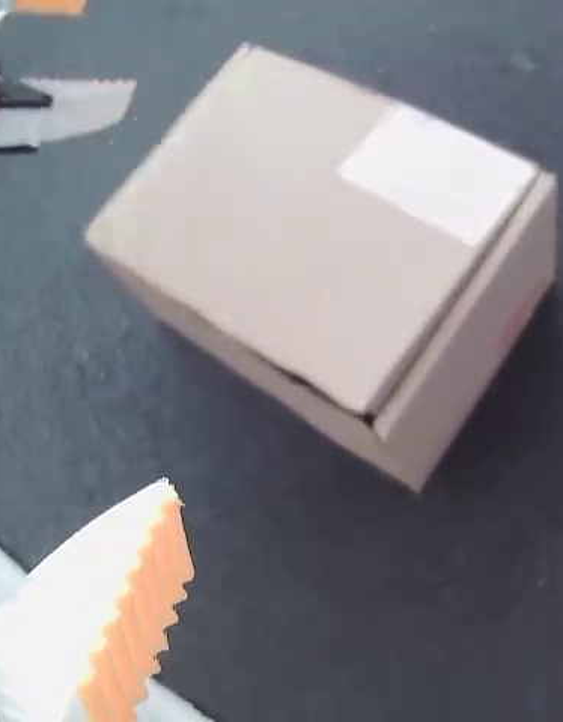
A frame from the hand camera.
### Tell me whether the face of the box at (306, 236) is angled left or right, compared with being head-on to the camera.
left

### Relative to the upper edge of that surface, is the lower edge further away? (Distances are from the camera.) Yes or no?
no

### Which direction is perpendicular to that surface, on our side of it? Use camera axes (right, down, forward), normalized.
(-0.31, -0.34, -0.89)

